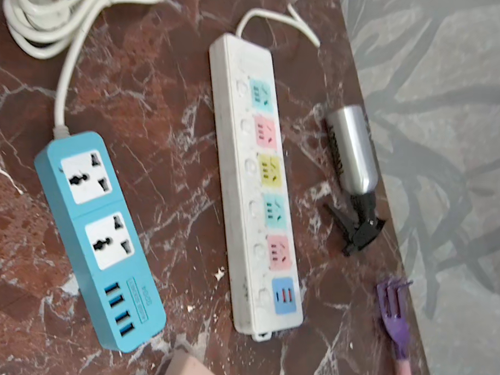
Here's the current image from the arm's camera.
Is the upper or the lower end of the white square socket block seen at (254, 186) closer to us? lower
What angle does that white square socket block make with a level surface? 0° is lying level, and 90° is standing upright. 0°
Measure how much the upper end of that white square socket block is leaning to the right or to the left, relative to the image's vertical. 5° left
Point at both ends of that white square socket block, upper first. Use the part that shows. (241, 30) and (266, 340)
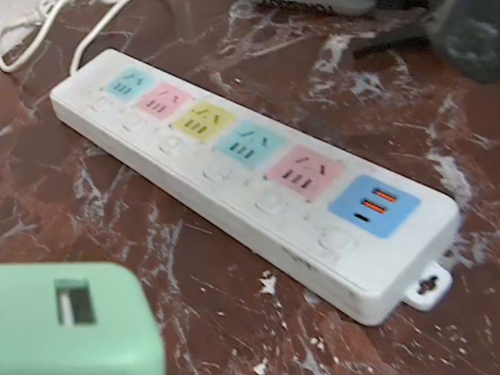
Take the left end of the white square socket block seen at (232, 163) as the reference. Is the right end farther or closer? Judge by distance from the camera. closer
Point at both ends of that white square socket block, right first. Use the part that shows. (450, 286) and (63, 67)
